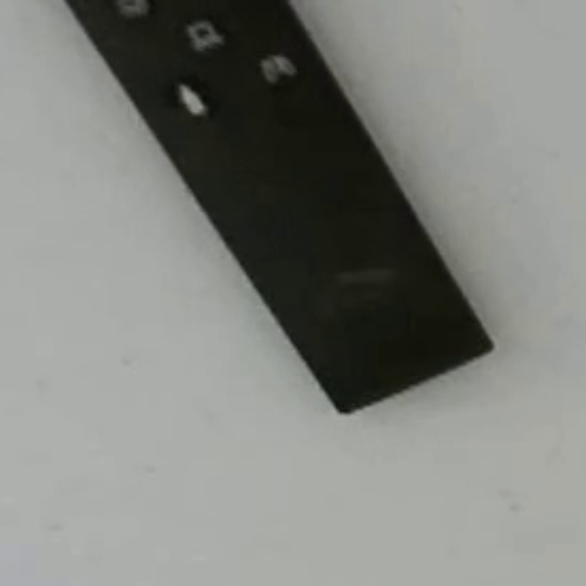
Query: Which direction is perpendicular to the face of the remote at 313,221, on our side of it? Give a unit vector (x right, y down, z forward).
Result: x=0.08, y=-0.01, z=-1.00
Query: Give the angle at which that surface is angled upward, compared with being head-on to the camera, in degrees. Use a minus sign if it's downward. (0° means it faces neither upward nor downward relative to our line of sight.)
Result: 3
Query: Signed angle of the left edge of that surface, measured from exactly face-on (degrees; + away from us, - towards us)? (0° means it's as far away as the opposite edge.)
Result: -5
